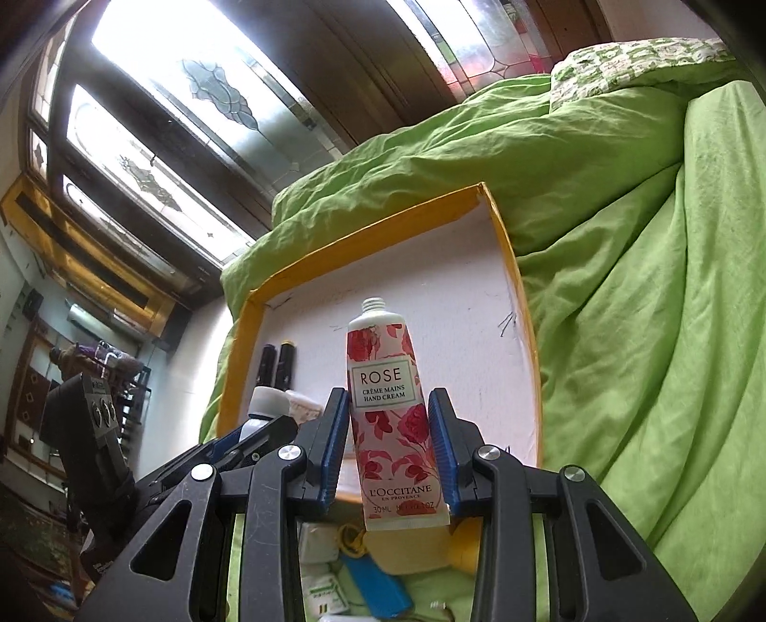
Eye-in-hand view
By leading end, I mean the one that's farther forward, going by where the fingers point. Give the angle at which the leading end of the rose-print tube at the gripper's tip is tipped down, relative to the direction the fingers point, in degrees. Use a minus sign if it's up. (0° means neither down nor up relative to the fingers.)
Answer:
-60
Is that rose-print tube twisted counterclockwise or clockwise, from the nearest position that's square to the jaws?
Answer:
counterclockwise
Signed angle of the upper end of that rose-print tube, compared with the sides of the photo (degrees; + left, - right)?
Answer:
8
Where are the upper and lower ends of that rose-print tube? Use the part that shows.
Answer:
x=372, y=298 and x=405, y=532
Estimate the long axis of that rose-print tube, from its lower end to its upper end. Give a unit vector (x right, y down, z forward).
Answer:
(-0.13, -0.94, 0.30)
